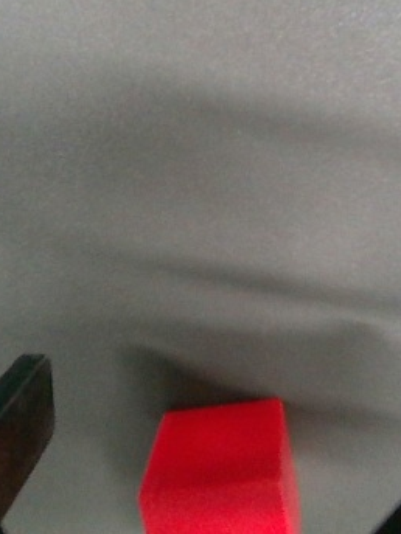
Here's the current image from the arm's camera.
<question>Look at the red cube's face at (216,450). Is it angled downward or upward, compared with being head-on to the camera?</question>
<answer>Upward</answer>
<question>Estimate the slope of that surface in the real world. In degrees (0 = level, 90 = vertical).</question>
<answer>90°</answer>
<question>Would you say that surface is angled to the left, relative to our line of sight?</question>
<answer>Yep</answer>
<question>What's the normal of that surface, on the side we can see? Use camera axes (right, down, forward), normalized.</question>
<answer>[-0.13, -0.95, -0.30]</answer>
